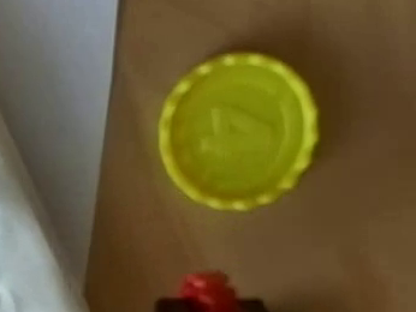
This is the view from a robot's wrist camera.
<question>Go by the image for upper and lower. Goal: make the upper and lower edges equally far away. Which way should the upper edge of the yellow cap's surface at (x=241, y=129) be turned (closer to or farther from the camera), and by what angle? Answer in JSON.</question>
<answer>{"turn": "farther", "degrees": 10}</answer>
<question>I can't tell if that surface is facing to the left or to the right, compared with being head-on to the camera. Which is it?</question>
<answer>right</answer>
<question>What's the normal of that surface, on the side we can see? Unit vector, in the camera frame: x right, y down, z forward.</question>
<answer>x=0.18, y=0.20, z=-0.96</answer>
